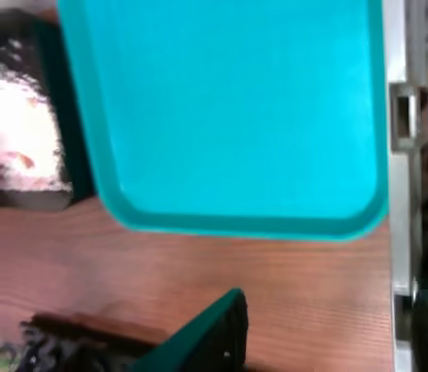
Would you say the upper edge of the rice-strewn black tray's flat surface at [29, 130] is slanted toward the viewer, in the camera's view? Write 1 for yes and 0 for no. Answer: 1
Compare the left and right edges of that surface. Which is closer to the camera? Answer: Right.
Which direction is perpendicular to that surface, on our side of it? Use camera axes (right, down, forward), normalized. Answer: (-0.60, 0.20, -0.77)
